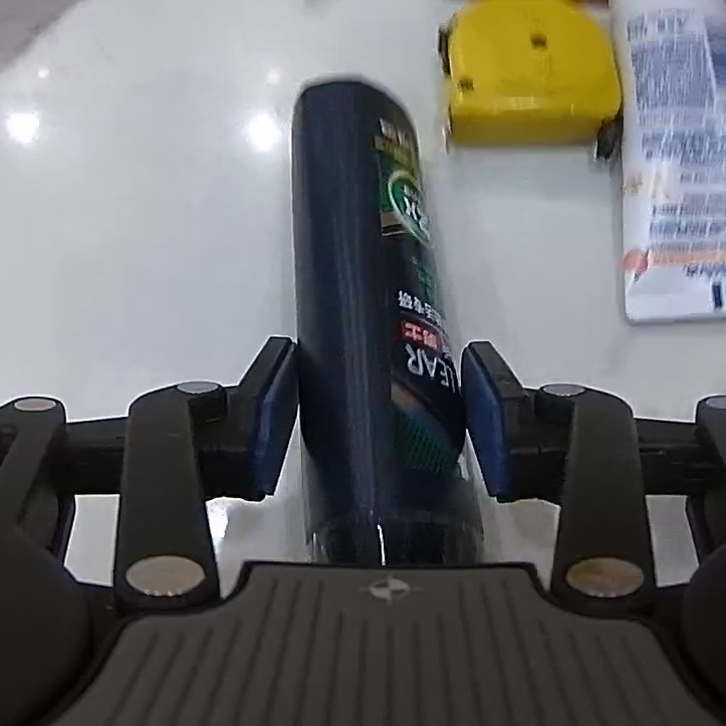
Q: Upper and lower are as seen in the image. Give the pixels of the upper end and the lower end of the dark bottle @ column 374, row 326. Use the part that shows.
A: column 345, row 79 and column 404, row 571
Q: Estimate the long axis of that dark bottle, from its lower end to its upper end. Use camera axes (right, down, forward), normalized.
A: x=-0.09, y=-0.88, z=0.46
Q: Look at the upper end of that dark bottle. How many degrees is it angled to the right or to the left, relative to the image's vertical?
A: 7° left
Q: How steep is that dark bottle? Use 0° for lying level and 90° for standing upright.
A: 10°
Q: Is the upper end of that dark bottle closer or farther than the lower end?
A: farther
